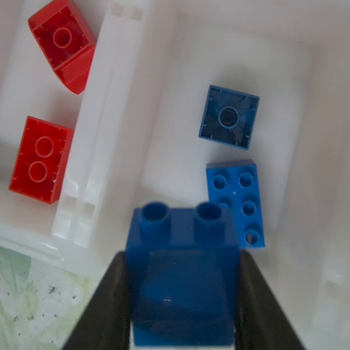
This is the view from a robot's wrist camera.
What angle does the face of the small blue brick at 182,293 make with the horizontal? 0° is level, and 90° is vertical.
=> 10°
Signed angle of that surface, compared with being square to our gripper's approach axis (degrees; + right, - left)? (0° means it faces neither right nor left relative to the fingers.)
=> 1
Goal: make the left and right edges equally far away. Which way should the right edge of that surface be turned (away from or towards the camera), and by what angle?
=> 0°
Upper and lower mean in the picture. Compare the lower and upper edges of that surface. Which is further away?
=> the lower edge
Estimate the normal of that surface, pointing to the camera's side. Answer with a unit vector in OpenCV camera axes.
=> (-0.02, 0.33, -0.94)
